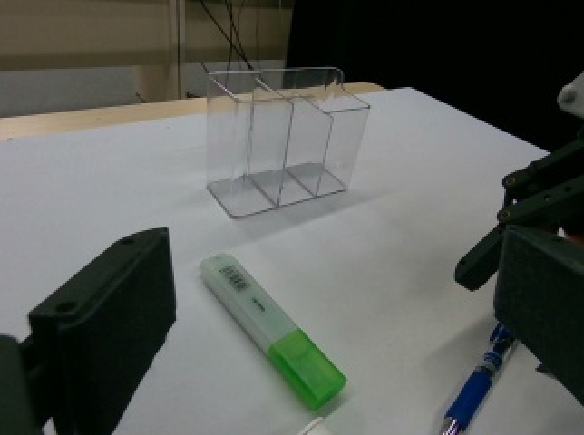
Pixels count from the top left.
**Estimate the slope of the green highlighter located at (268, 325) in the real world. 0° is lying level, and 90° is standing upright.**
0°

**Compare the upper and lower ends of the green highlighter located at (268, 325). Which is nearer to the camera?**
the lower end

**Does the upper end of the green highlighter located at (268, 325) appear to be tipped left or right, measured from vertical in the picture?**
left

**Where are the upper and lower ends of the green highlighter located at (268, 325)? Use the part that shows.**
(209, 255) and (331, 399)

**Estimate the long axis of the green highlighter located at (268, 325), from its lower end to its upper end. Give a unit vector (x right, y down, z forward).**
(-0.61, -0.53, 0.59)

